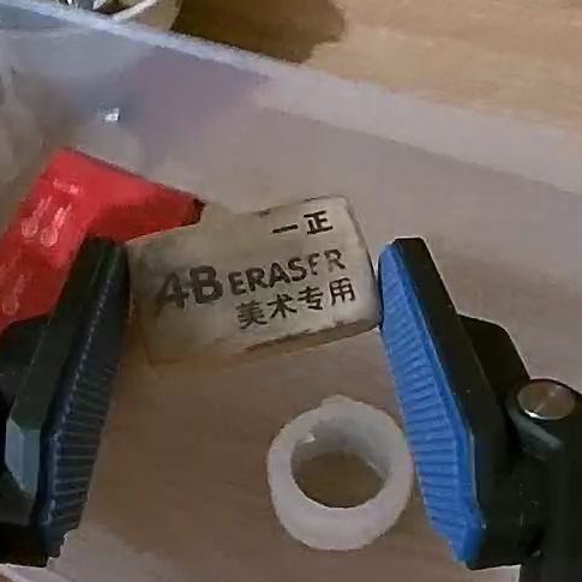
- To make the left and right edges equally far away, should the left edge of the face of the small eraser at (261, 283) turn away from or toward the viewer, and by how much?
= turn it away from the viewer by 3 deg
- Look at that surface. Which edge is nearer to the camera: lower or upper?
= the lower edge
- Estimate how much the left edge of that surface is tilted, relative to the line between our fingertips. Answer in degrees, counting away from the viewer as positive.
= -1
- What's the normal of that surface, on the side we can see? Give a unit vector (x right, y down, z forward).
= [0.08, -0.35, -0.93]
